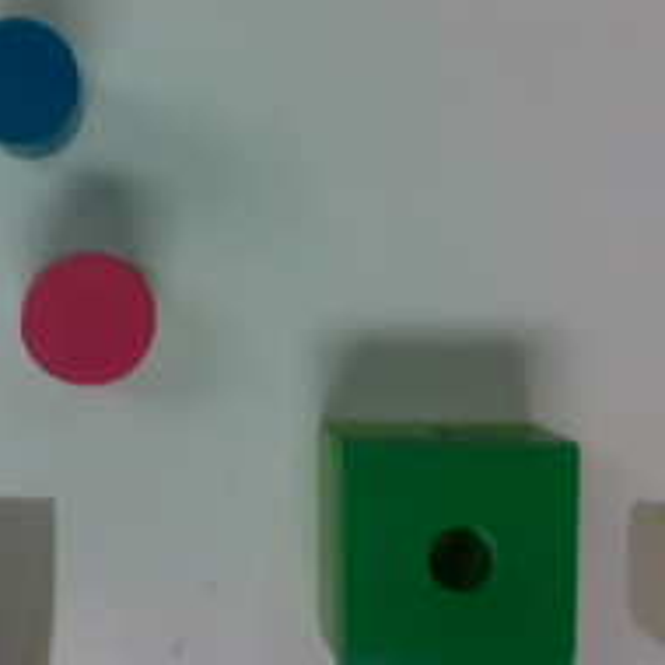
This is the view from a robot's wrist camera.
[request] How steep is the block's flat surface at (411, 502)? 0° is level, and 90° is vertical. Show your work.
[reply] Normal (right, down, forward): [0.20, 0.12, -0.97]
Up: [0.21, 0.10, -0.97]
Result: 1 degree
